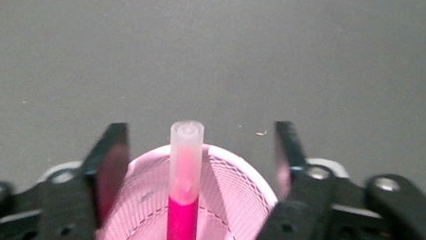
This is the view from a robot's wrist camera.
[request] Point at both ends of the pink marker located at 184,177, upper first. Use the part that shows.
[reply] 187,121 and 180,239
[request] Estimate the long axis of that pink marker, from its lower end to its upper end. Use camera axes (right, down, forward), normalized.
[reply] (0.06, -0.93, -0.36)
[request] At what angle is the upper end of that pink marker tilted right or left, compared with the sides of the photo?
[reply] right by 3°
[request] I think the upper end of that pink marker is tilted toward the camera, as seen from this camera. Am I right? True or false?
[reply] true
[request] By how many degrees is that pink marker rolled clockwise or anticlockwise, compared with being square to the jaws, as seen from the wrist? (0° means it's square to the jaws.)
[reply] clockwise by 5°
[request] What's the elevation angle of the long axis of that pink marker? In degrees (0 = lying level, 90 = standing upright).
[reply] 47°
